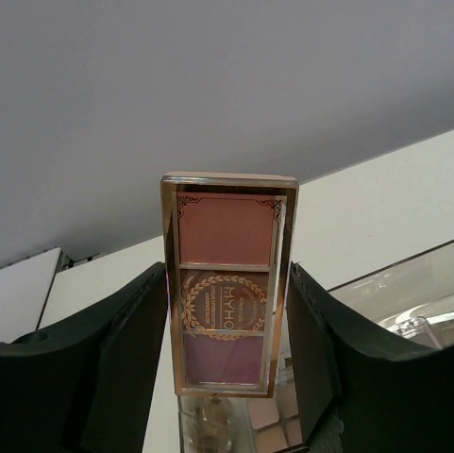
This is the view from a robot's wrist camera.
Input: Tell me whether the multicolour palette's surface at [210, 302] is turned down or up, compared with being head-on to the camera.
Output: down
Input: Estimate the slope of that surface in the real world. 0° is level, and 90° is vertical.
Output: 70 deg
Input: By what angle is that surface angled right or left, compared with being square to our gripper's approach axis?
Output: 2 deg right
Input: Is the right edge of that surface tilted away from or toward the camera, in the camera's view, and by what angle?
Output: 4 deg toward
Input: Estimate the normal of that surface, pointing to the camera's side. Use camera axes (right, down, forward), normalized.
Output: [-0.02, 0.41, -0.91]
